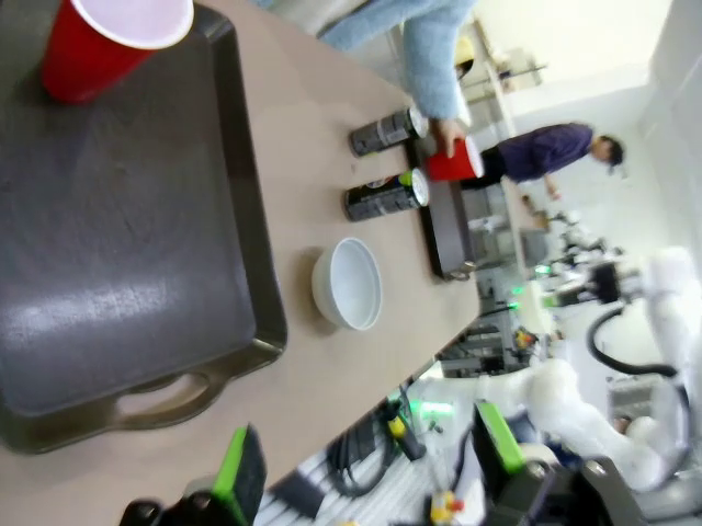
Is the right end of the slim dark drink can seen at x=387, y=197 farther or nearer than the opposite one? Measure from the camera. Nearer
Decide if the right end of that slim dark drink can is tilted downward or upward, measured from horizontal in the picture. Up
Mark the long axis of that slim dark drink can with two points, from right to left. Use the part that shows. x=428, y=186 and x=345, y=208
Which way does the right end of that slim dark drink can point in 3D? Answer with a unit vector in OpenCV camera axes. [0.84, -0.17, -0.52]
